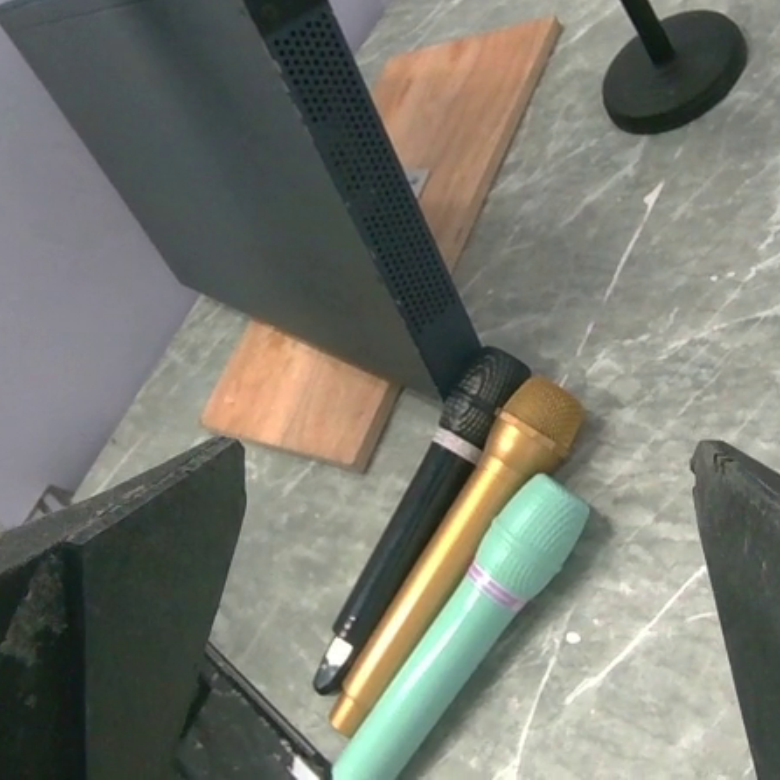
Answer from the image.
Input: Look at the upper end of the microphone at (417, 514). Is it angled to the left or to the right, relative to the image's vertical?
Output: Right.
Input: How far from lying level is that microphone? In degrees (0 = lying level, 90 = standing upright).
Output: 4 degrees.
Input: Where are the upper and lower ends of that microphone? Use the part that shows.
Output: (506, 352) and (319, 693)
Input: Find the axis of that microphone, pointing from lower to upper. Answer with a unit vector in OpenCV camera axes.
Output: [0.49, -0.87, 0.02]
